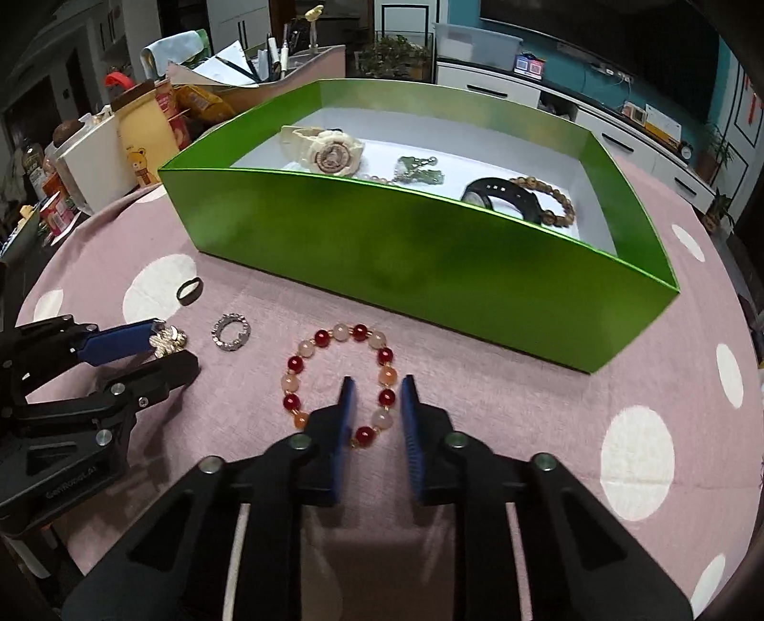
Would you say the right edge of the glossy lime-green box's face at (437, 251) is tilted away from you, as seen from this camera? Nope
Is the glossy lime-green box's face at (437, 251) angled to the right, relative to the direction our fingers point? Nope
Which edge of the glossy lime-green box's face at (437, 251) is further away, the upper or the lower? Lower
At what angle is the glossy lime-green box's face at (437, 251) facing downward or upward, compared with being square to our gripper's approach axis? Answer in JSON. {"direction": "down", "degrees": 41}
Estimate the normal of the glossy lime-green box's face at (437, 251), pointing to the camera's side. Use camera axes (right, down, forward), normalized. [-0.36, 0.77, -0.53]
